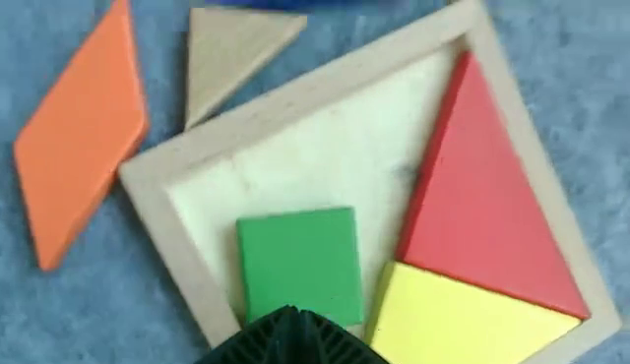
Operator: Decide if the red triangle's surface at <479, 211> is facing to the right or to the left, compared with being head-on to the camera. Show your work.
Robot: Normal (right, down, forward): x=0.17, y=-0.13, z=-0.98
Result: right
